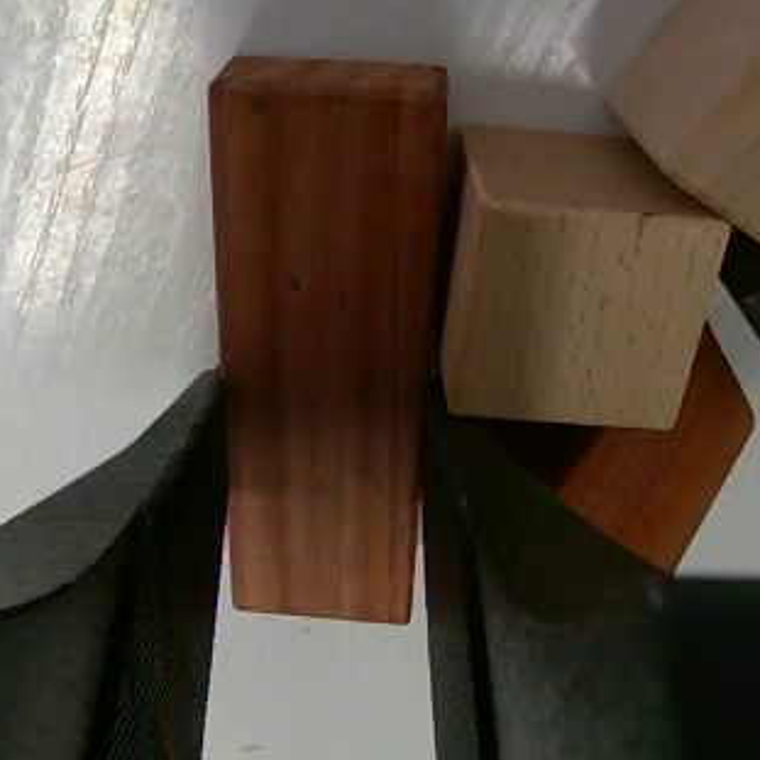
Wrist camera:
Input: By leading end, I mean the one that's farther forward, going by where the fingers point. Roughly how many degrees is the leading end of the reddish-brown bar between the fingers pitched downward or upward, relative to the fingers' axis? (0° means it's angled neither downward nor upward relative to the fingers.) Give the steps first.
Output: Ends: upper (344, 60); lower (311, 620)
Axis, lower to upper (right, down, forward): x=0.08, y=-0.83, z=-0.56
Fingers: x=0.00, y=-0.83, z=0.55
Result: Upward by 67 deg.
